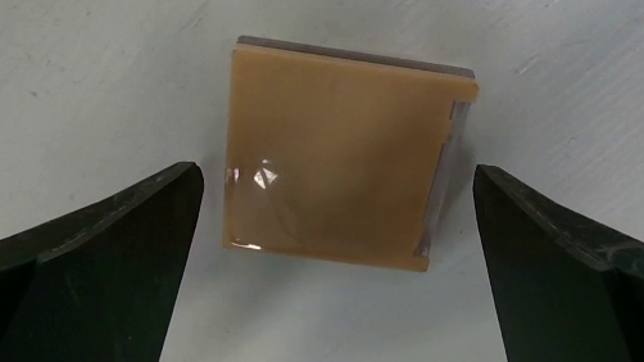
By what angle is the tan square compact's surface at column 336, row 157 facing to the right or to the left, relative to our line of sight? 3° to the left.
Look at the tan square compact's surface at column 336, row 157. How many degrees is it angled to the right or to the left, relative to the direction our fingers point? 0°.
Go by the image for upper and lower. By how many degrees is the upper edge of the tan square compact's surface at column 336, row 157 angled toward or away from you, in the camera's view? 27° toward me.
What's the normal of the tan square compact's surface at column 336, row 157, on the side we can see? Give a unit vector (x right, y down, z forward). (-0.06, 0.50, -0.87)
